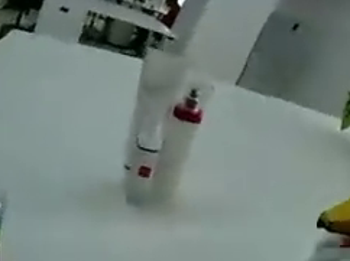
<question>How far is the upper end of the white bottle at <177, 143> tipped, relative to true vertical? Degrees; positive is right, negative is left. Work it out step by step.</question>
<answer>Ends: upper <196, 88>; lower <161, 200>
Axis, lower to upper (right, down, forward): [0.30, -0.91, -0.30]
Up: [0.30, -0.88, -0.37]
Result: 0</answer>
